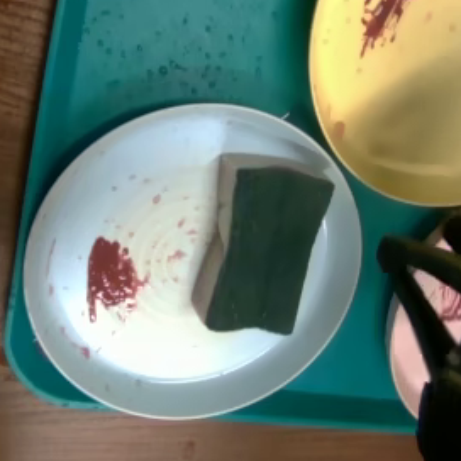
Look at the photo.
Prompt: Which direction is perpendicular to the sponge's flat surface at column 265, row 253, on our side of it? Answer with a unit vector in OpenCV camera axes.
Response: (0.31, 0.36, -0.88)

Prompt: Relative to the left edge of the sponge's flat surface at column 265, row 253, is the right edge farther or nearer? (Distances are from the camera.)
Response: Farther.

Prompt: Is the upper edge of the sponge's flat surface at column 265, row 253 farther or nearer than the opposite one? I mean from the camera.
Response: Nearer.

